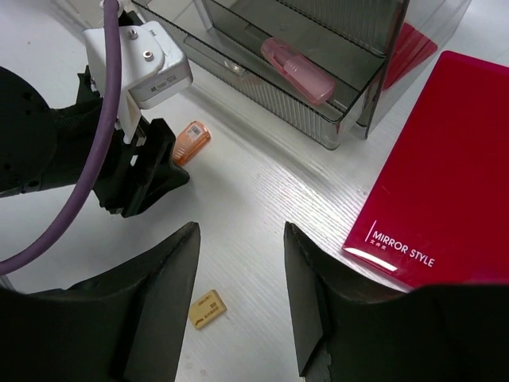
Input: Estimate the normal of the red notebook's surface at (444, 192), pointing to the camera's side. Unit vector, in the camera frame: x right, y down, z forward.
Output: [-0.17, -0.35, -0.92]
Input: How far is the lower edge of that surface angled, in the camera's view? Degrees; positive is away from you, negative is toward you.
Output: -22
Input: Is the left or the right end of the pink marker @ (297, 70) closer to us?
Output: The right end
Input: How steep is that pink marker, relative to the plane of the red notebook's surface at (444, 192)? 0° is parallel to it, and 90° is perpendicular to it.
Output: 2°
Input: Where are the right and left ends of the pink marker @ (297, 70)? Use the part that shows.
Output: (329, 98) and (264, 41)
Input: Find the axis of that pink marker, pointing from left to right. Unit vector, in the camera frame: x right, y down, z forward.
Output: [0.57, 0.71, -0.41]
